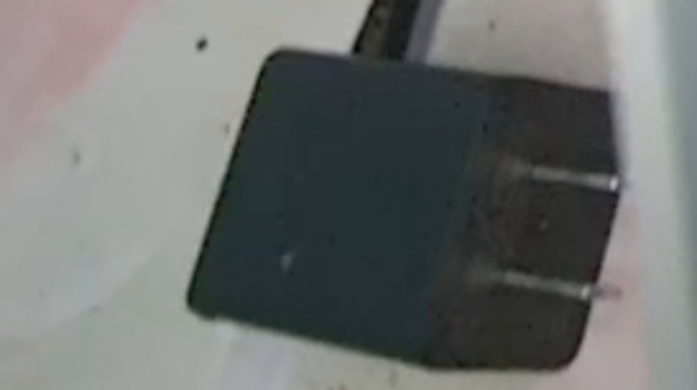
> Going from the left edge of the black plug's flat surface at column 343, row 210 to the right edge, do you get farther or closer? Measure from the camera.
closer
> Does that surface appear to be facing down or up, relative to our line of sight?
up
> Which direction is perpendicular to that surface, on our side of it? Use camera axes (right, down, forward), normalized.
(-0.79, -0.17, -0.59)
